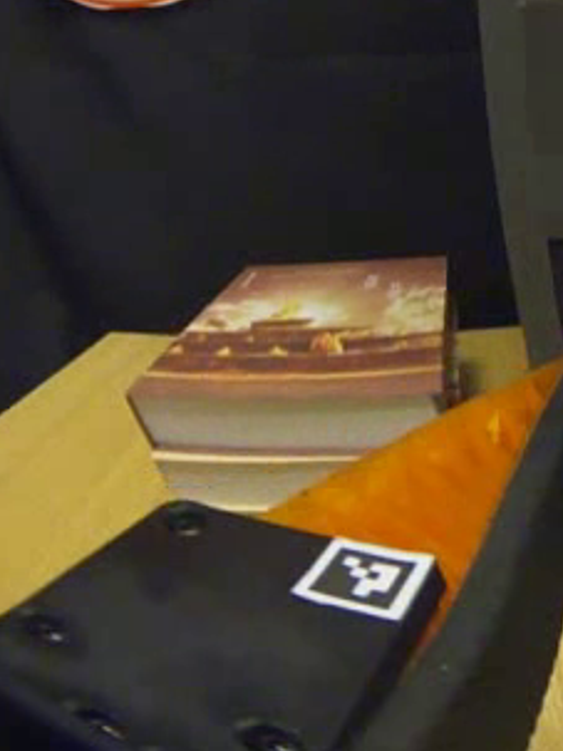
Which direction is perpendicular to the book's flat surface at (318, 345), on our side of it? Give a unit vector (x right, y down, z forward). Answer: x=-0.22, y=-0.87, z=-0.44
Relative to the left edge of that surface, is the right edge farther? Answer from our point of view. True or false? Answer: false
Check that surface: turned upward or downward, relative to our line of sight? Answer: upward
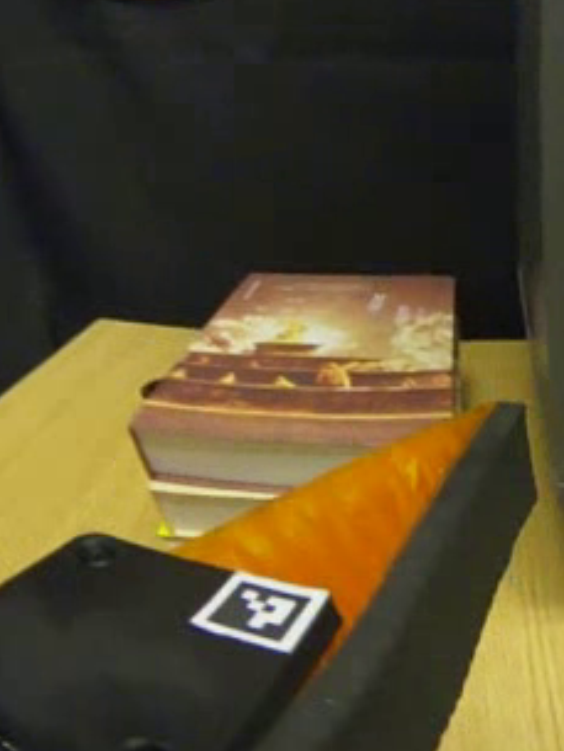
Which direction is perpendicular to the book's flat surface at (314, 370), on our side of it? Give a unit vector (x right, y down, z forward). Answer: x=-0.14, y=-0.86, z=-0.50
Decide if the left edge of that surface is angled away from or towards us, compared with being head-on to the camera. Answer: away from us
